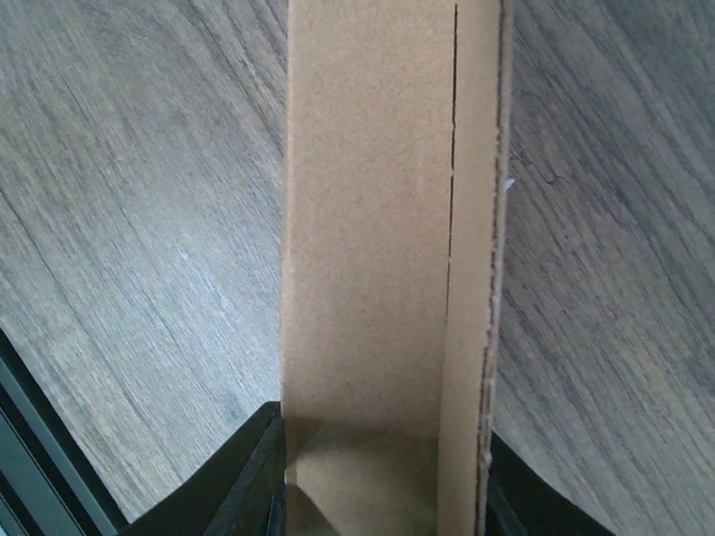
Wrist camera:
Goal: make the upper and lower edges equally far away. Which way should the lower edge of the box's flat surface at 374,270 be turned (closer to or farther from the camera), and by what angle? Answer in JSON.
{"turn": "closer", "degrees": 6}

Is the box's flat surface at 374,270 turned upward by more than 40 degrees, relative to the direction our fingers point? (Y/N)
N

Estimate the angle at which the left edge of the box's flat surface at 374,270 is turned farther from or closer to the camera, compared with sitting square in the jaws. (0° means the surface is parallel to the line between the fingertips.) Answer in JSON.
{"direction": "farther", "degrees": 2}

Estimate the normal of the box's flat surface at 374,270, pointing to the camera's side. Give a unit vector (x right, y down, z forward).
(-0.05, 0.10, -0.99)

